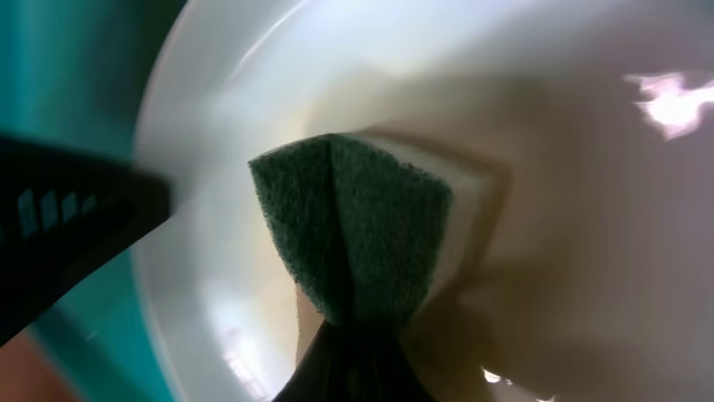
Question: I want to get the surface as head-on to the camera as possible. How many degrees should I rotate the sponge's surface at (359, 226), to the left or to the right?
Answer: Turn it 8° right

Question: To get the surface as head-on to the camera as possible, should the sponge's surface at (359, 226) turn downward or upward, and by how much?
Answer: Turn it 1° down

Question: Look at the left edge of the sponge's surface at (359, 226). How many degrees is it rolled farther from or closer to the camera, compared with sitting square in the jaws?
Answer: 9° farther

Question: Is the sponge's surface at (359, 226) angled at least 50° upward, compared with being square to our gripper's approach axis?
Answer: No

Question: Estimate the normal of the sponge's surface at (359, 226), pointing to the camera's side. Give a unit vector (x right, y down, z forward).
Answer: [-0.15, -0.08, -0.98]

